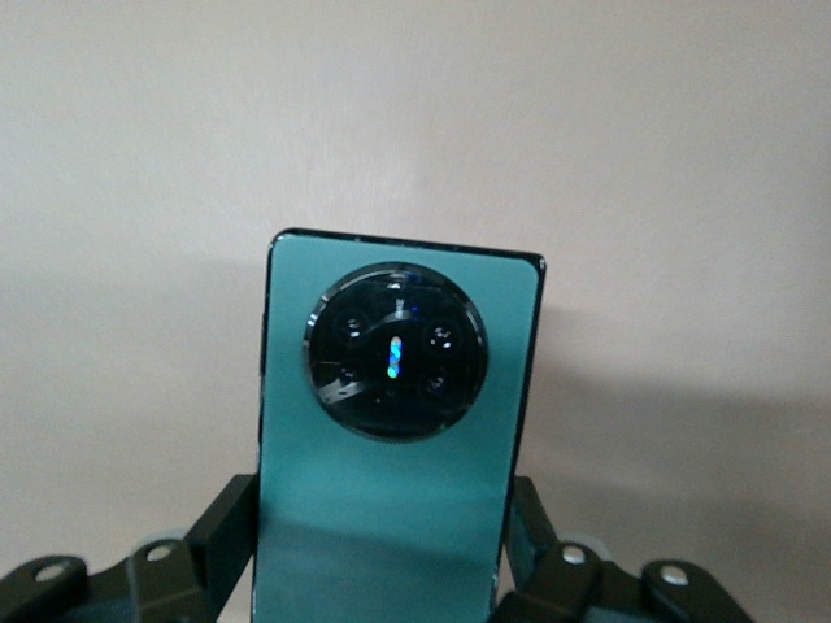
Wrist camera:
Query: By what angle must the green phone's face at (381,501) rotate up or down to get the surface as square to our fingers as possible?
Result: Turn it up by 3 degrees.
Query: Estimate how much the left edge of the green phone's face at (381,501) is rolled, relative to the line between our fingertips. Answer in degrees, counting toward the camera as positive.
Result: -3
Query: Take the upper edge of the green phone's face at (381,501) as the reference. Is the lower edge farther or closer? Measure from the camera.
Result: Farther.
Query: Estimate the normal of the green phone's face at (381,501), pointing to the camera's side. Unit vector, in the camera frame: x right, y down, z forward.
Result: [-0.05, 0.16, -0.99]
